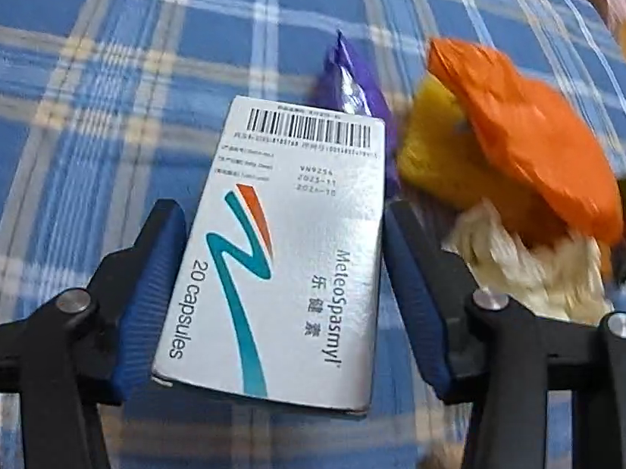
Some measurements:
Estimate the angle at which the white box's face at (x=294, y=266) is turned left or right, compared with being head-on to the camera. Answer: right by 2 deg
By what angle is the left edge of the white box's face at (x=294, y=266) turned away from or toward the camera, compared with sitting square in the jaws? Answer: toward by 1 deg
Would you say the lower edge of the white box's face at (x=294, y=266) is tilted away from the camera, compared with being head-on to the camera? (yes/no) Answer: no
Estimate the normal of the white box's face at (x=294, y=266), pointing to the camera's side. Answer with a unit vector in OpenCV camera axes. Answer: x=0.07, y=-0.48, z=-0.87
